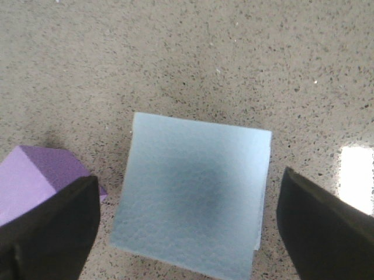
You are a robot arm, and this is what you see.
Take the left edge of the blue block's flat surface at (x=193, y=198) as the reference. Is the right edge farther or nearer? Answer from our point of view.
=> nearer
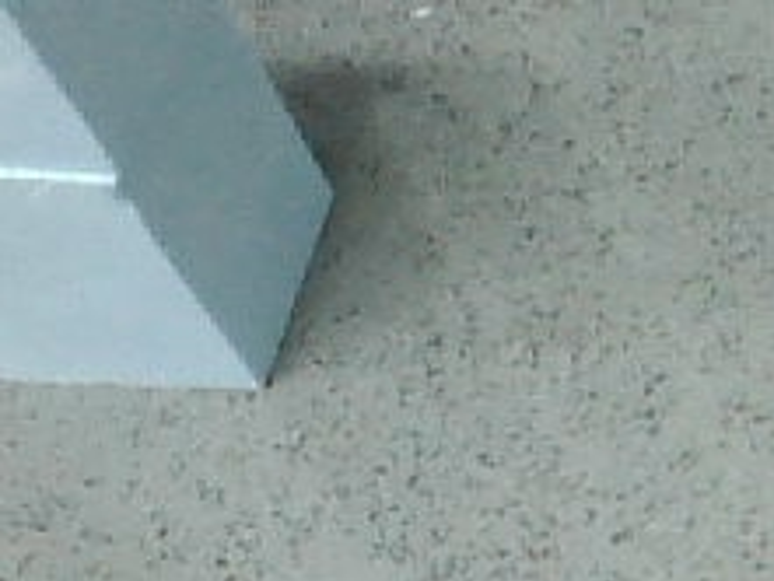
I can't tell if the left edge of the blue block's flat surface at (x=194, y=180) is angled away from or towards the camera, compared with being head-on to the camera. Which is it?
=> towards
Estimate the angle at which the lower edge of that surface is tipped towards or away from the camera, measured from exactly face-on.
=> 4 degrees towards
